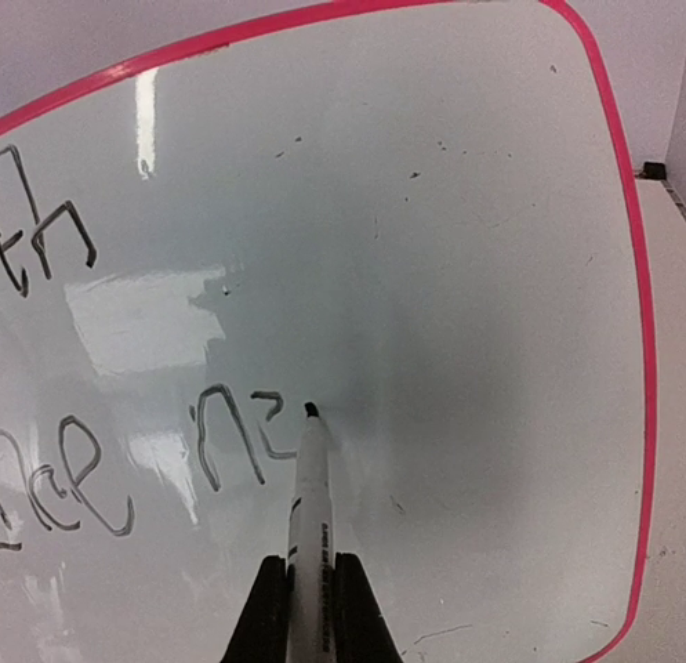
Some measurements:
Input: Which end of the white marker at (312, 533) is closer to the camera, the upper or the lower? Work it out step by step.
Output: Ends: upper (313, 404); lower (311, 662)
Axis, lower to upper (right, down, forward): [-0.05, -0.37, 0.93]
Result: the lower end
